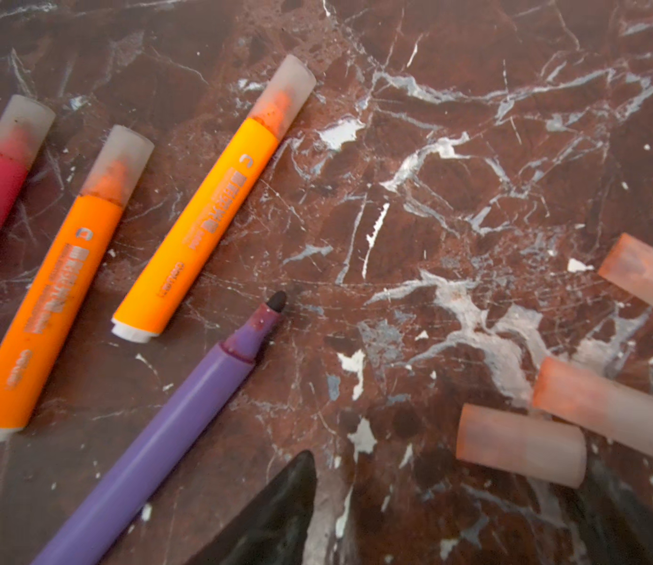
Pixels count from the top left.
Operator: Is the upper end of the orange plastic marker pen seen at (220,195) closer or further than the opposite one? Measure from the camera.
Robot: Further.
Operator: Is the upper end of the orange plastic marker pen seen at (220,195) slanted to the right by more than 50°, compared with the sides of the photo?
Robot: No.
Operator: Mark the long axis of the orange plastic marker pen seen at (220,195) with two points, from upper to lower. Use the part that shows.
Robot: (304,64) and (128,340)
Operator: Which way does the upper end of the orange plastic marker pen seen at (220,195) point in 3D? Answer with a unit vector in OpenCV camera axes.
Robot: [0.46, -0.88, 0.08]
